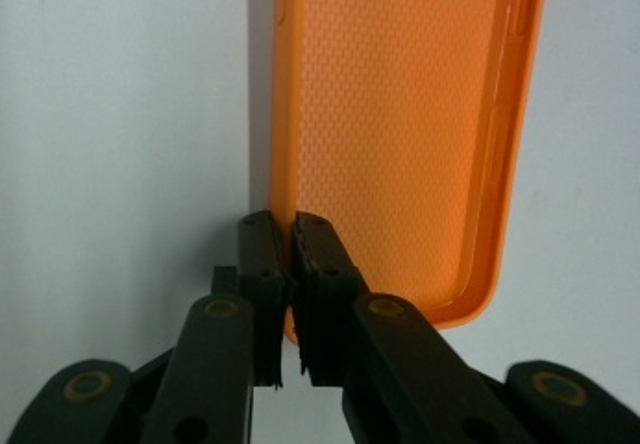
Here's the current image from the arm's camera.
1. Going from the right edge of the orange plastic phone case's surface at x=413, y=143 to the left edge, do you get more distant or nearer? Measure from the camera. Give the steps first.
Normal (right, down, forward): [0.43, 0.17, -0.89]
Result: nearer
